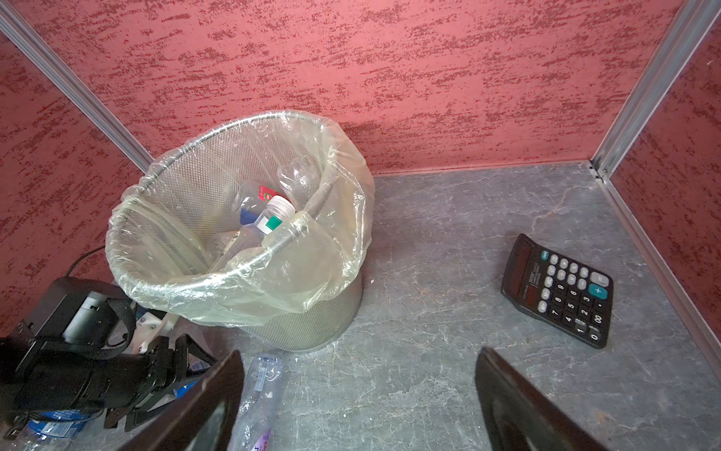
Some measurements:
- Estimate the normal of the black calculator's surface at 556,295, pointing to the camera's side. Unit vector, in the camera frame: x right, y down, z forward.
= (-0.08, -0.56, -0.82)
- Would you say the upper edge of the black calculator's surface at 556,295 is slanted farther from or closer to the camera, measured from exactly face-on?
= Farther.
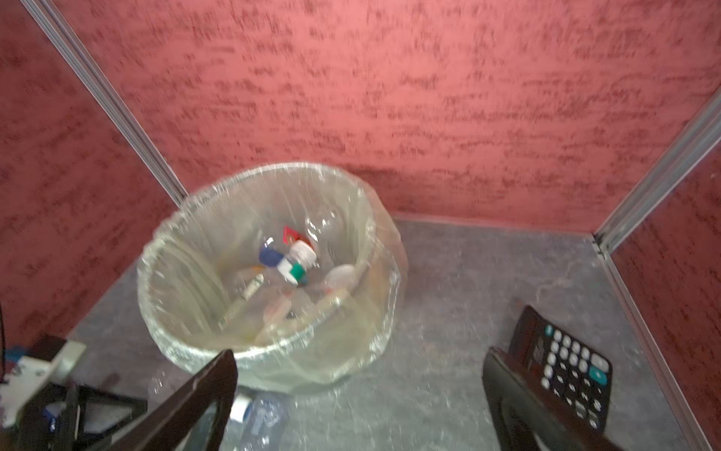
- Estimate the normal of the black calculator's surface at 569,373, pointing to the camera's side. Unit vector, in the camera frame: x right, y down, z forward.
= (0.02, -0.61, -0.79)
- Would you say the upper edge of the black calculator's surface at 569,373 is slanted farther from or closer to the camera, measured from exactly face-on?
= Farther.
